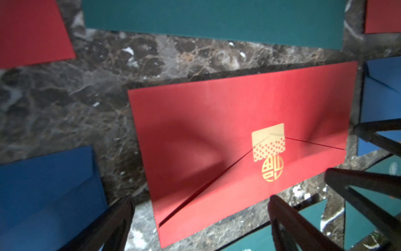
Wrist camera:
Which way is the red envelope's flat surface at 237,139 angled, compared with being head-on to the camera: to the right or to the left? right
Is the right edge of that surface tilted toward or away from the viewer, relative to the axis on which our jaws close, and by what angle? away by 19 deg
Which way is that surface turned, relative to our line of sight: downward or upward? down
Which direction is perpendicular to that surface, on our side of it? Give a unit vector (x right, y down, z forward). [0.35, 0.19, -0.92]
